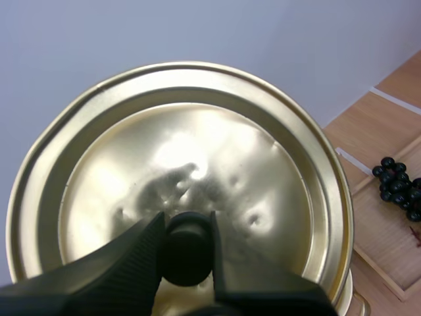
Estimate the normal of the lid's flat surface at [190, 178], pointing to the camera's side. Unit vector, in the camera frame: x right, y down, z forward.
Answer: x=0.02, y=-0.06, z=-1.00
